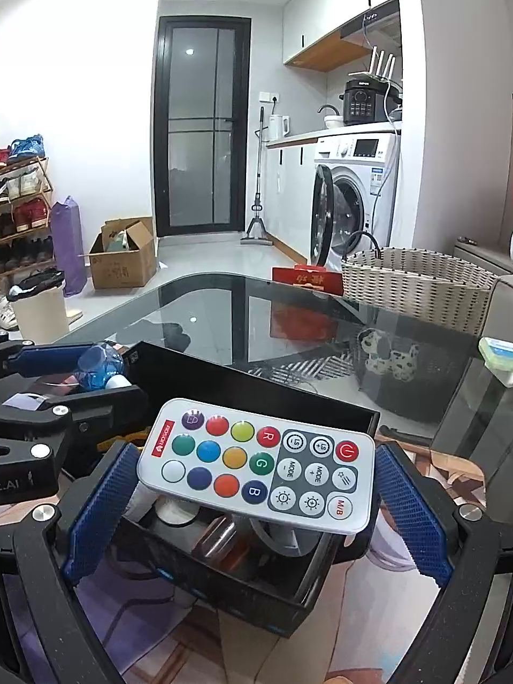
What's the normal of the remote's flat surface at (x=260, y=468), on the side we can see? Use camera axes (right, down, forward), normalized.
x=-0.01, y=-0.68, z=-0.73

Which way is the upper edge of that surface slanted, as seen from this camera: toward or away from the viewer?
Away

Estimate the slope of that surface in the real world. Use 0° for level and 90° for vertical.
18°

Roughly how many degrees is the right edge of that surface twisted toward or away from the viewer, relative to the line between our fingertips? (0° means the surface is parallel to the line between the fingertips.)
1° toward

